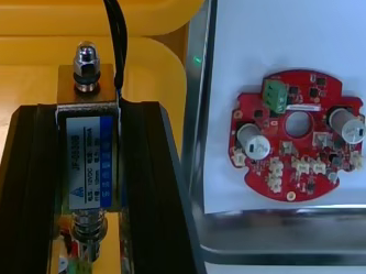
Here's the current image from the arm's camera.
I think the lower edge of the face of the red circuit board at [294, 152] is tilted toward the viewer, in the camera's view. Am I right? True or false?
False.
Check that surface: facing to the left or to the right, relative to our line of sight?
Right.
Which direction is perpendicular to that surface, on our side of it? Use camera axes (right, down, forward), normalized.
x=0.25, y=0.49, z=-0.84
